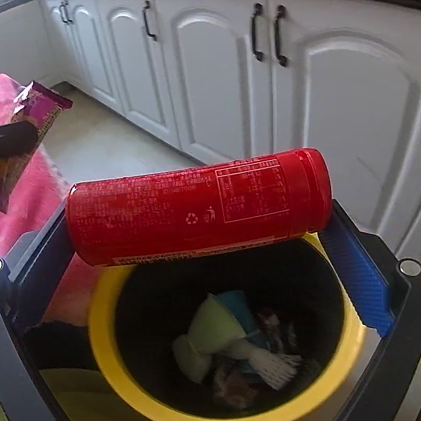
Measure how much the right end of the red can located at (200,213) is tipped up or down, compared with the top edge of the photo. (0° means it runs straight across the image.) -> 9 degrees up
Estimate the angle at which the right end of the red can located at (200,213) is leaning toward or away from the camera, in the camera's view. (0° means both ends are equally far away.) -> 3 degrees toward
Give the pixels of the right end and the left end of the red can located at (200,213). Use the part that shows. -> (330,185) and (68,229)
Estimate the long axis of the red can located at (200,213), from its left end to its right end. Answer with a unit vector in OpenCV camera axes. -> (0.98, -0.17, -0.01)
